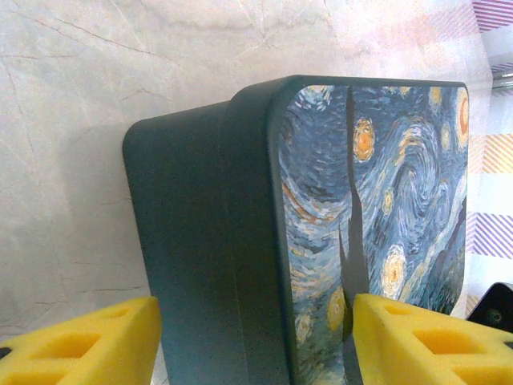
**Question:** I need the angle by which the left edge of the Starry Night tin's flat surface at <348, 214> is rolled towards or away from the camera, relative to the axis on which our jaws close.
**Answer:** towards by 44 degrees

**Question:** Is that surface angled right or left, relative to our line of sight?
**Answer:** right

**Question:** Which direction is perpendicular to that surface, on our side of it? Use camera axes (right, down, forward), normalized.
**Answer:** [0.70, 0.07, -0.71]

